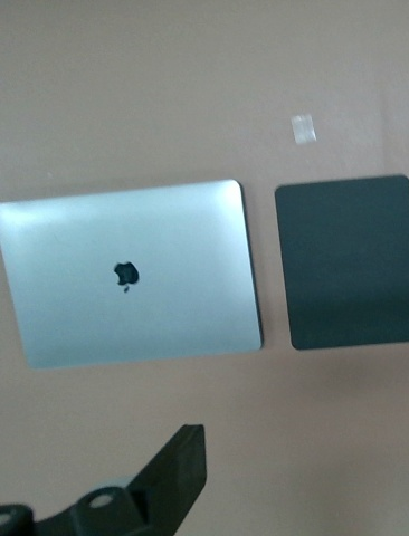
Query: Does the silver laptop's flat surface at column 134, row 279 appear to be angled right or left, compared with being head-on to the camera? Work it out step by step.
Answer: Normal (right, down, forward): (-0.35, 0.16, -0.92)
Result: left
